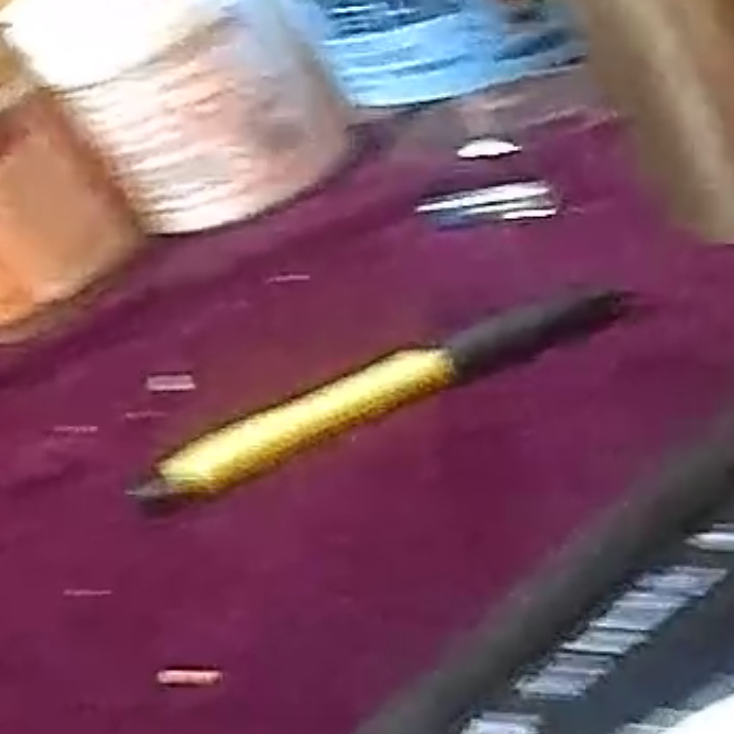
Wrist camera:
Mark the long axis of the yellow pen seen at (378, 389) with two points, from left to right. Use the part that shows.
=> (133, 500) and (626, 295)
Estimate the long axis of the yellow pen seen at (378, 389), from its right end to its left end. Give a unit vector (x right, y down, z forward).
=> (-0.90, 0.43, -0.05)
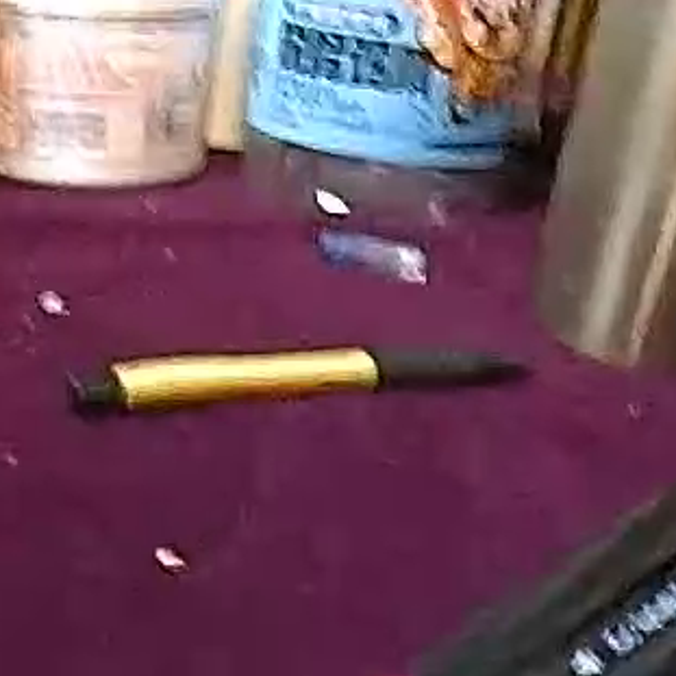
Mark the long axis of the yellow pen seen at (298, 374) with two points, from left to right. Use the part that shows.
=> (69, 394) and (527, 369)
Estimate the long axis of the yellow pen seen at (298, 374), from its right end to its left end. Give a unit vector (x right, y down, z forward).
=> (-0.88, 0.03, -0.47)
